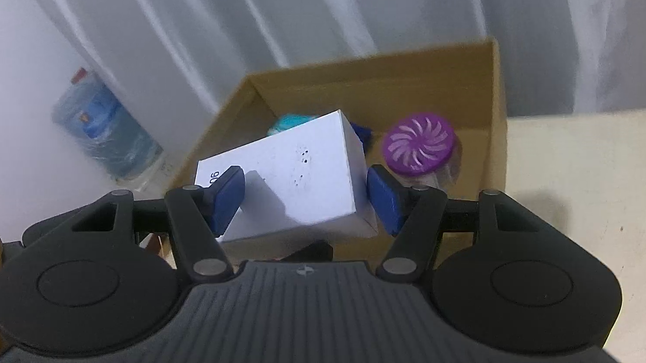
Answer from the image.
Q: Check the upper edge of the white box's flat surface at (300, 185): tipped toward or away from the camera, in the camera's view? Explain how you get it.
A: Normal (right, down, forward): [-0.45, -0.32, -0.83]
Result: away
